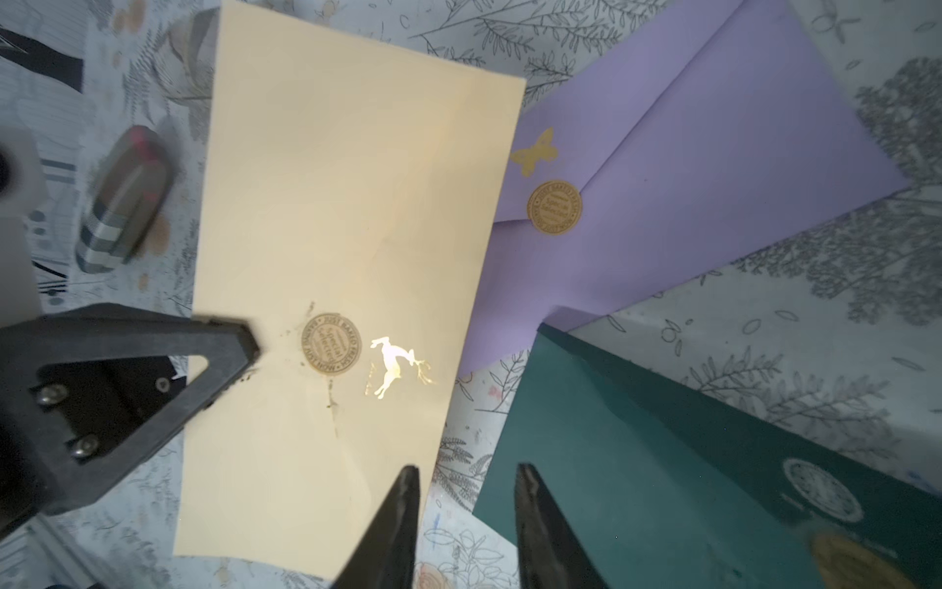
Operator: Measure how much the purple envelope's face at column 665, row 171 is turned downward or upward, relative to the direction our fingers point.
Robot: up by 27°
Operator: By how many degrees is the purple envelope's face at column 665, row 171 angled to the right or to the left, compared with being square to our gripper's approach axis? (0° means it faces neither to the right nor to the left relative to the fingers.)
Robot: left by 27°
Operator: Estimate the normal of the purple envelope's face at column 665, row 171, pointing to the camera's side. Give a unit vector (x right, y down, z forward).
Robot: [-0.40, -0.02, -0.92]
